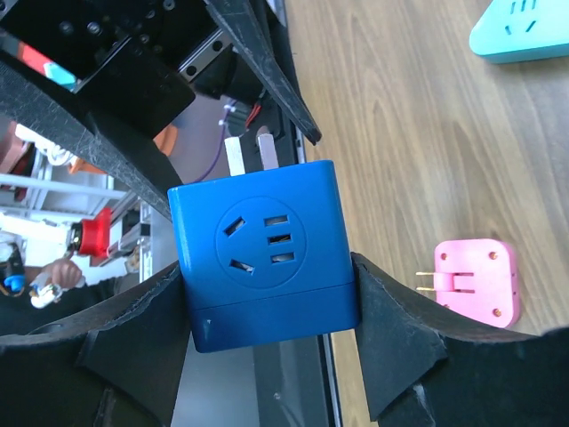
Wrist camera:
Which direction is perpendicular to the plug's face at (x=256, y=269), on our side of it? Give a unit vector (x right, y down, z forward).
(-0.01, -0.01, -1.00)

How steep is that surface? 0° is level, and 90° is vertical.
50°

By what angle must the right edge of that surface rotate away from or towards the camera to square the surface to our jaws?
0°

